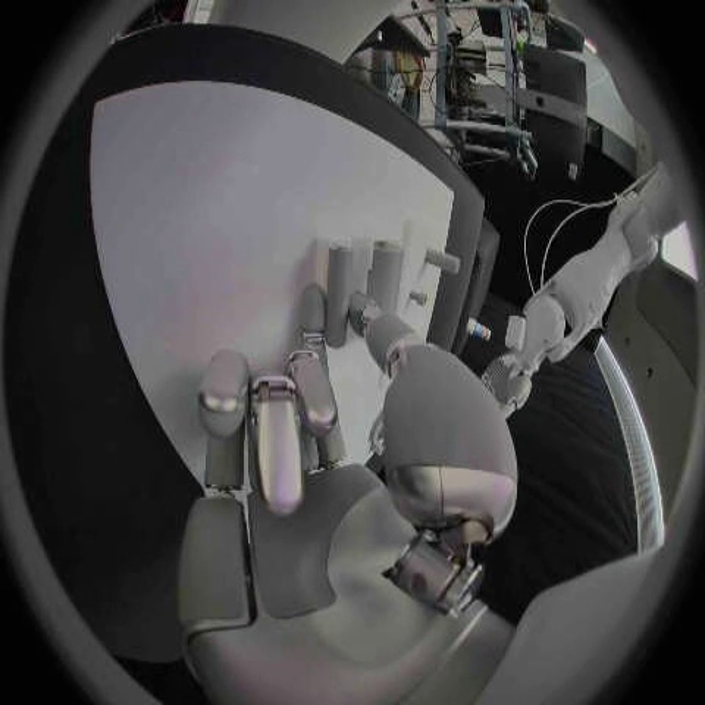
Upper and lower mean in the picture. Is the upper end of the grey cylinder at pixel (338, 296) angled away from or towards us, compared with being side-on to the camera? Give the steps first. Ends: upper (342, 245); lower (334, 347)
Axis, lower to upper (right, down, forward): x=0.12, y=-0.84, z=-0.54
Result: towards
